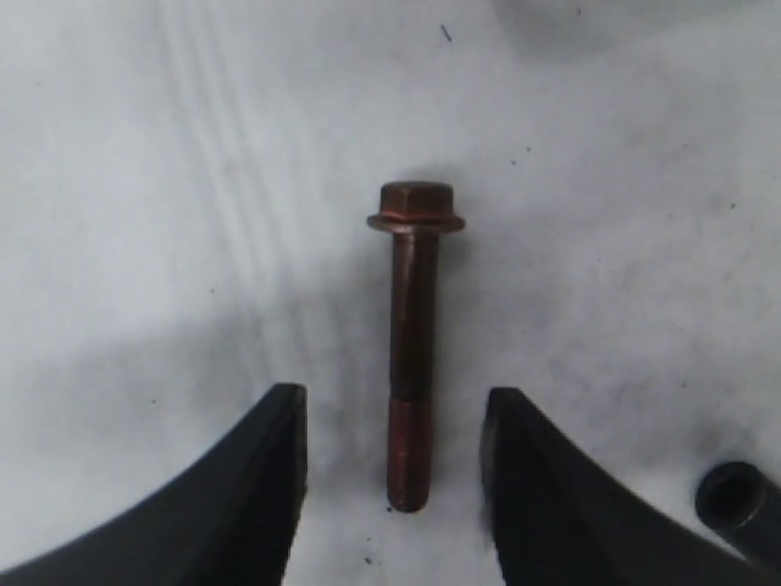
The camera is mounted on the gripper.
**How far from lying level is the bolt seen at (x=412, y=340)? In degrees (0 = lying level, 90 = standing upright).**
2°

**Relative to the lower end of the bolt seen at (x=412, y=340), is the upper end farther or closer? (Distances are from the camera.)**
closer

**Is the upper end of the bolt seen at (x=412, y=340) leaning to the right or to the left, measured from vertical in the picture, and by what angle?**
to the right by 2°

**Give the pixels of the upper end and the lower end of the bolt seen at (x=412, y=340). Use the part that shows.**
(x=417, y=181) and (x=407, y=512)

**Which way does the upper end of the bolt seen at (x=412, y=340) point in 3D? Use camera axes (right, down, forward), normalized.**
(0.02, -0.98, -0.21)

